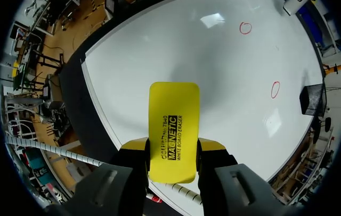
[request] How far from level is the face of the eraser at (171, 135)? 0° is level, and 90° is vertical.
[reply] 6 deg.
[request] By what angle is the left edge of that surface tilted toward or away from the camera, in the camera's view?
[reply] Away by 2 deg.
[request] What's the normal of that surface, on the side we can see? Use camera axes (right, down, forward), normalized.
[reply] (-0.05, 0.00, -1.00)
